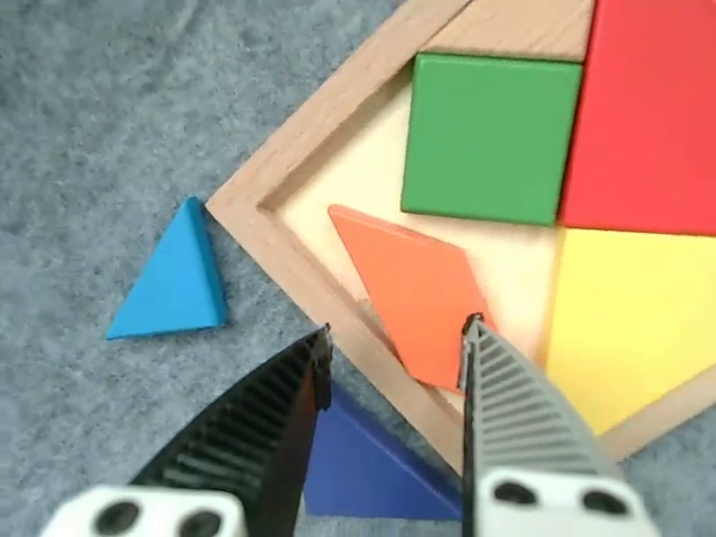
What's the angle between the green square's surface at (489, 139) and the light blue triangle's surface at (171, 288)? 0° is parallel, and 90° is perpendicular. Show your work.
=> Normal (right, down, forward): x=-0.13, y=0.25, z=-0.96
Other normal: x=-0.12, y=0.22, z=-0.97
Result: 1 degree
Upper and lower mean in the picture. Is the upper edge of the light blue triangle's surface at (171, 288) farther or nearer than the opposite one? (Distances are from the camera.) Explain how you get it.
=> Normal (right, down, forward): x=-0.12, y=0.22, z=-0.97
Result: nearer
